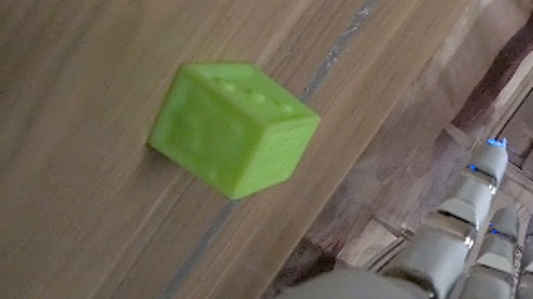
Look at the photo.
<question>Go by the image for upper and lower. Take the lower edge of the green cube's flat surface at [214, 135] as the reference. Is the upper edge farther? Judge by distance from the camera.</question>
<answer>no</answer>
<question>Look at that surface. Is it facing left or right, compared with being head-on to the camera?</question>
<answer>left</answer>
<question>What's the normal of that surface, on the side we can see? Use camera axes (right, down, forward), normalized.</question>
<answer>x=-0.55, y=0.14, z=-0.82</answer>
